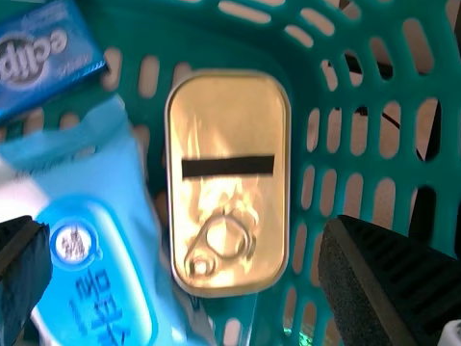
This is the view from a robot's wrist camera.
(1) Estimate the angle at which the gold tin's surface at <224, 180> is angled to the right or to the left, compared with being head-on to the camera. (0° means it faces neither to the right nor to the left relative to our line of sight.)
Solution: 12° right
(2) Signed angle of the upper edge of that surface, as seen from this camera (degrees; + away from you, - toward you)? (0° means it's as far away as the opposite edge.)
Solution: -7
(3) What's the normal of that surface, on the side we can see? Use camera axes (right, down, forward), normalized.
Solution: (0.22, 0.11, -0.97)
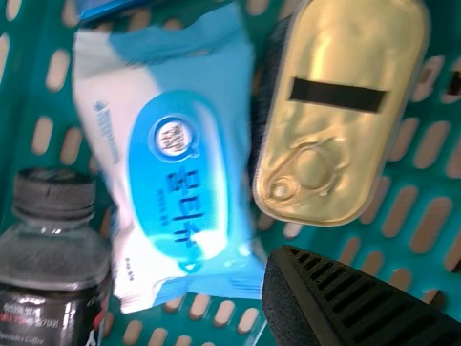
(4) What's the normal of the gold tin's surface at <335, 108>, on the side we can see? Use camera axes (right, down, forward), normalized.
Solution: (0.16, 0.19, -0.97)
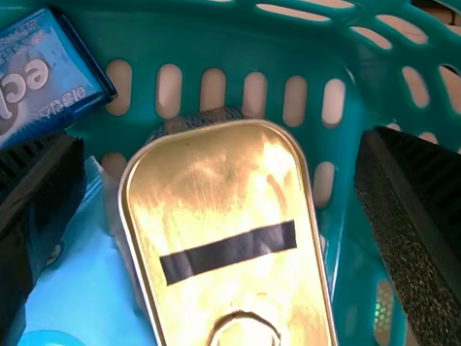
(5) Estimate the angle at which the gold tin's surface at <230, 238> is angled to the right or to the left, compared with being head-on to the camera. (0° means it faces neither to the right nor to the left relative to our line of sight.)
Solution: 10° right
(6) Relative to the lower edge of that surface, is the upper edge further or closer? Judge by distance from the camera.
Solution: Closer
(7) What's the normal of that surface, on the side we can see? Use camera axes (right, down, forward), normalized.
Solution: (0.15, 0.21, -0.97)
